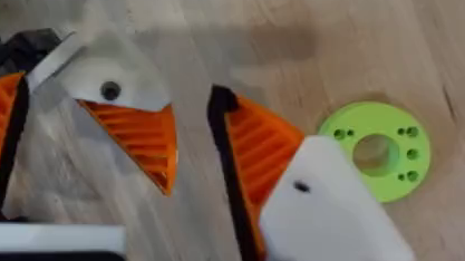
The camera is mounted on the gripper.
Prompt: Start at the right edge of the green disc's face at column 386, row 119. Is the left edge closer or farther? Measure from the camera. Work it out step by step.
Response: Normal (right, down, forward): [0.12, 0.22, -0.97]
Result: closer

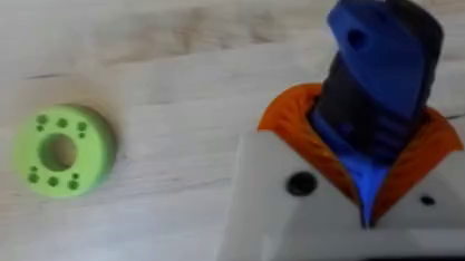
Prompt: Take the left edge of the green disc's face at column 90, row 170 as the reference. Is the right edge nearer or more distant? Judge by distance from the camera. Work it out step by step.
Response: Normal (right, down, forward): [-0.27, 0.14, -0.95]
Result: nearer

